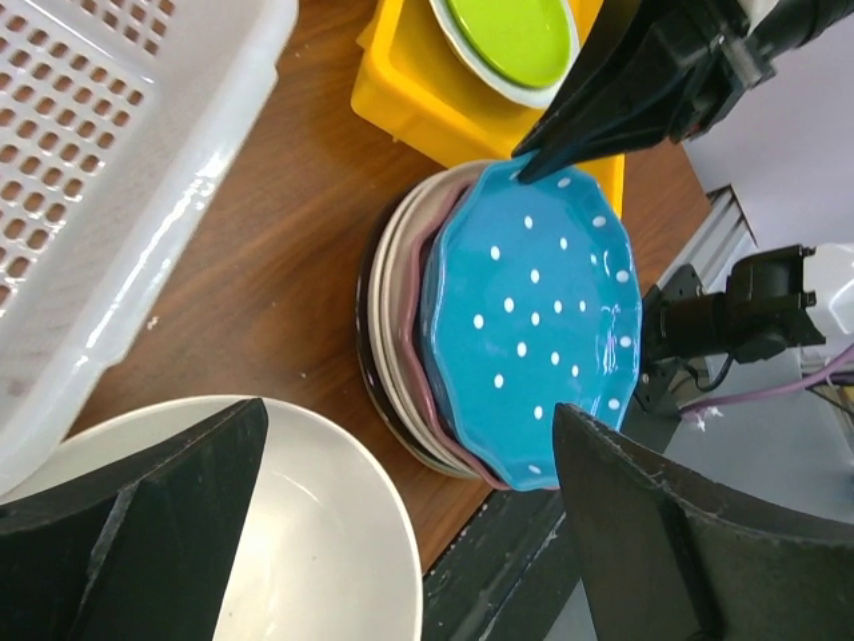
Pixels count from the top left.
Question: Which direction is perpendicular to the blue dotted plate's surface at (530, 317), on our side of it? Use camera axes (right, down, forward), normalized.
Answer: x=0.59, y=-0.06, z=-0.81

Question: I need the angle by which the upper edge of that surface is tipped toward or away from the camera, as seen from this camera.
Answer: away by 5°

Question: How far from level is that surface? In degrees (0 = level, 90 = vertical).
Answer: 7°

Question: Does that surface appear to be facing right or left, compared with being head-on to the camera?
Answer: right

